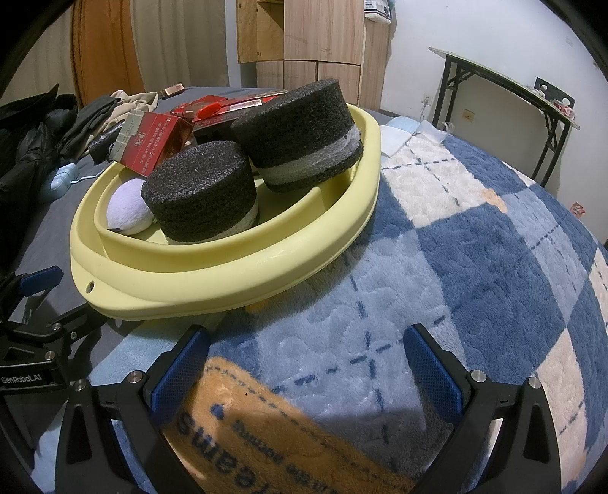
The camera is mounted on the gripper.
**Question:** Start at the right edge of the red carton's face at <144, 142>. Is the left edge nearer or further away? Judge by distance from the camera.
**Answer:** further away

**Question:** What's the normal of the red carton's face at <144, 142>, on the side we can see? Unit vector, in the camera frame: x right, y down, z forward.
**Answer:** [-0.16, 0.01, -0.99]

